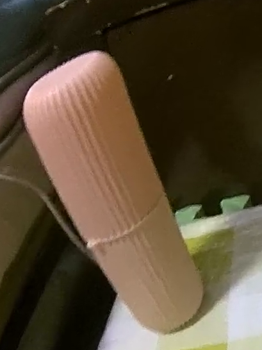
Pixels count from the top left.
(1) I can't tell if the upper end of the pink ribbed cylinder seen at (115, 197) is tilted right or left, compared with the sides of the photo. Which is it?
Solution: left
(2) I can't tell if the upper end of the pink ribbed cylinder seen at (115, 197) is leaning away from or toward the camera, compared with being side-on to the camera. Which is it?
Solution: toward the camera
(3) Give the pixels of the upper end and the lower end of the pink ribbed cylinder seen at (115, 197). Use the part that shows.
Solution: (60, 65) and (183, 324)
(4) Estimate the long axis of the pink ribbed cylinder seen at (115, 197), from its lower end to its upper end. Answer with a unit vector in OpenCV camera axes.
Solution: (-0.40, -0.82, -0.42)
